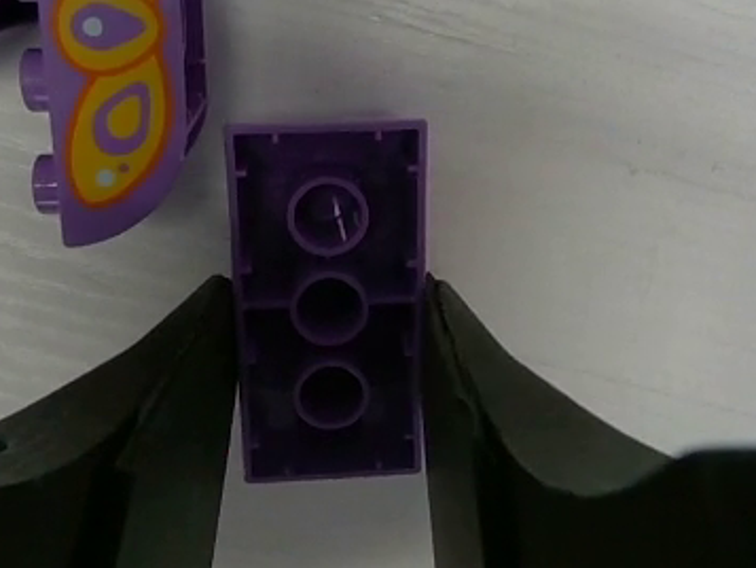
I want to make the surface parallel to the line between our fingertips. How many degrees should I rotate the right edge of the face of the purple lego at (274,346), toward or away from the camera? turn it 6 deg toward the camera
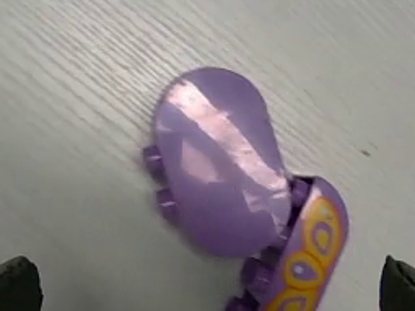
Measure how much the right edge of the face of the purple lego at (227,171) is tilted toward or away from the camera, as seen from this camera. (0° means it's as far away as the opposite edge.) 7 deg away
